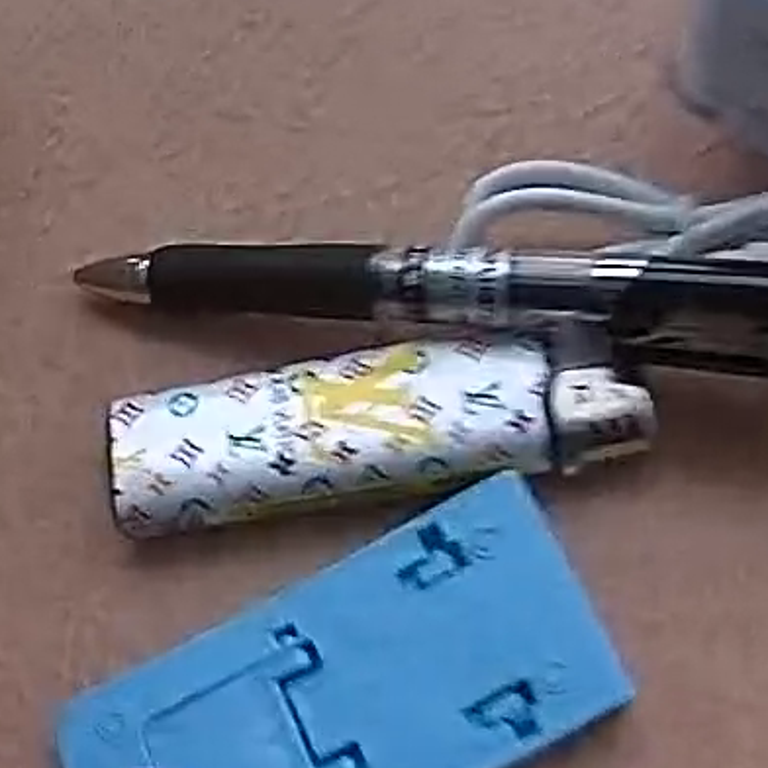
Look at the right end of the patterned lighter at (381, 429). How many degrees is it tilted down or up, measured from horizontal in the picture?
9° up

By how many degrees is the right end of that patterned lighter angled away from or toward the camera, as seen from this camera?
1° toward

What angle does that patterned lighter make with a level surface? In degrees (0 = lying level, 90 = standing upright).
1°

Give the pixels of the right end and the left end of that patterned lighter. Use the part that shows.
(650, 385) and (107, 472)

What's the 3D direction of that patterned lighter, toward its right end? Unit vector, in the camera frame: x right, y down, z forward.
[0.99, -0.17, -0.01]

